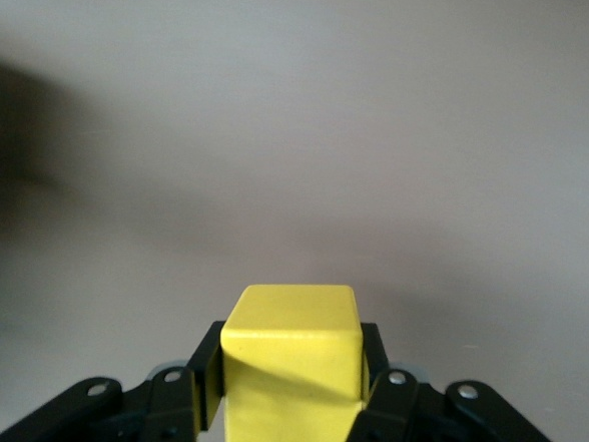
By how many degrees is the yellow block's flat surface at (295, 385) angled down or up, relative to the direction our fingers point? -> down by 5 deg
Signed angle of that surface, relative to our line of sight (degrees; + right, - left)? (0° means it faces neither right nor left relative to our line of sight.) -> -5
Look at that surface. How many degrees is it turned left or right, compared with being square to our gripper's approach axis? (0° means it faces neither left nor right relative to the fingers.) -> left by 1 deg
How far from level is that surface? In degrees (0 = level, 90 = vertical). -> 5 deg
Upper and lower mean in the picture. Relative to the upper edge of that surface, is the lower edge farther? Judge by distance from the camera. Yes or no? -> yes
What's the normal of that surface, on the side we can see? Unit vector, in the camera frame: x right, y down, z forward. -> (-0.09, 0.24, -0.97)
